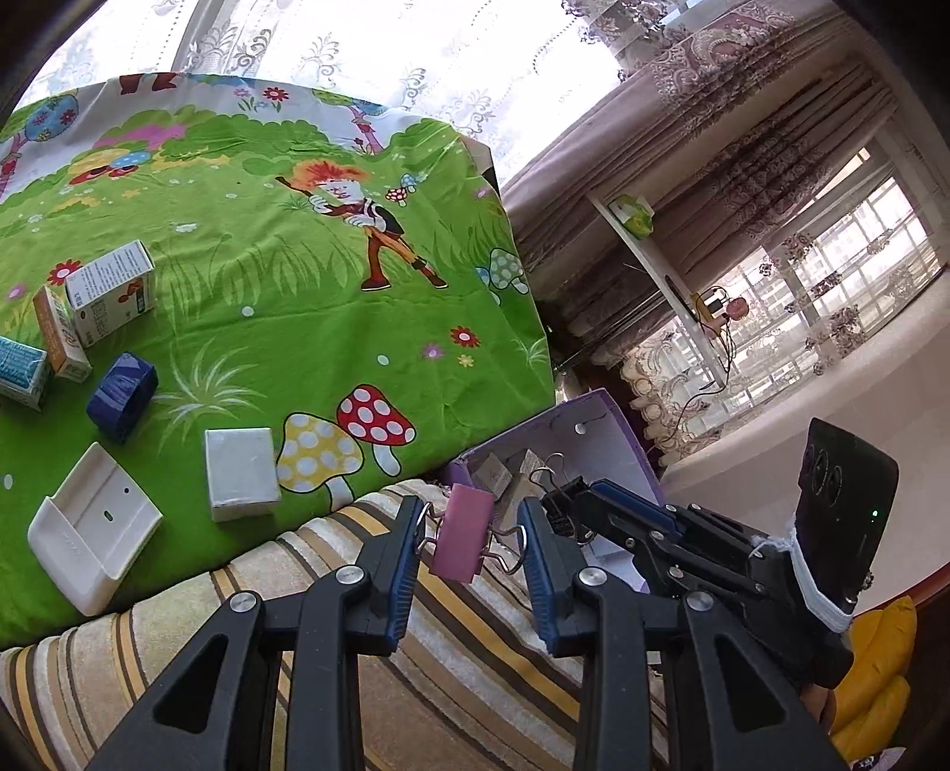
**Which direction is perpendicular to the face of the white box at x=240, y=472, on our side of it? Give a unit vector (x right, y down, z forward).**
(0.58, -0.52, -0.63)

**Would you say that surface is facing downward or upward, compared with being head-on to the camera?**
upward

